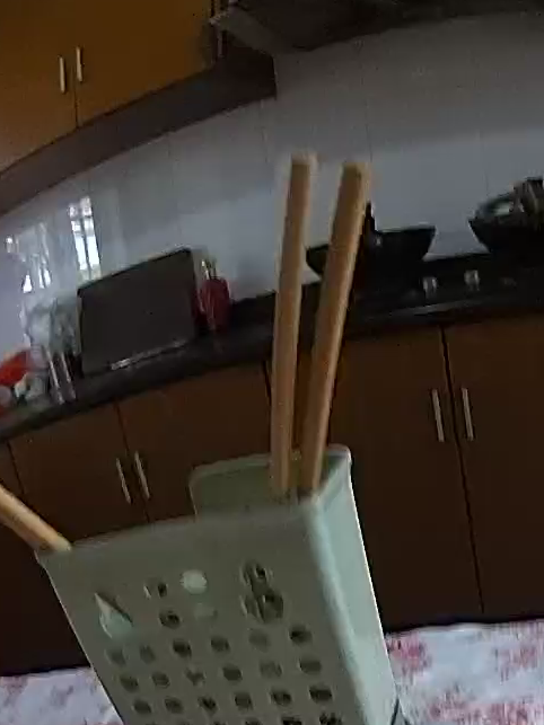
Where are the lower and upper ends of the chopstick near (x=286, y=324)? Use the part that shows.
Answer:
(x=281, y=497) and (x=304, y=153)
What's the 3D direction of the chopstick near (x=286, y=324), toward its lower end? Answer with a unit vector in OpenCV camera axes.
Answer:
(0.00, 0.90, 0.44)
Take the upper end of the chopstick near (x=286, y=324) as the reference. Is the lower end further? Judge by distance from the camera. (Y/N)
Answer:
Y
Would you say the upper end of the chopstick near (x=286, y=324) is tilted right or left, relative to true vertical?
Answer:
right
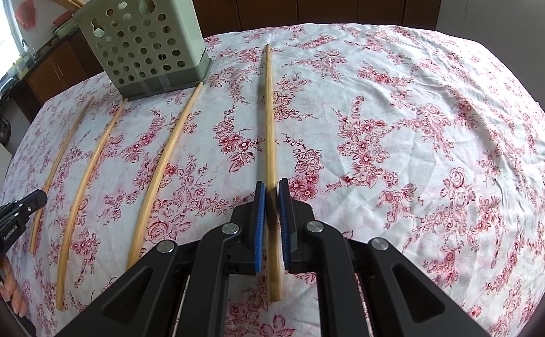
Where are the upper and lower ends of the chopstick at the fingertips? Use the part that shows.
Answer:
(x=268, y=44) and (x=274, y=301)
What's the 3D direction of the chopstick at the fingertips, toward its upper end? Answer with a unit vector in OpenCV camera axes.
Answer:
(-0.03, -0.84, 0.54)
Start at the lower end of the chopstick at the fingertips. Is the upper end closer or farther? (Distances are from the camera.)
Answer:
farther
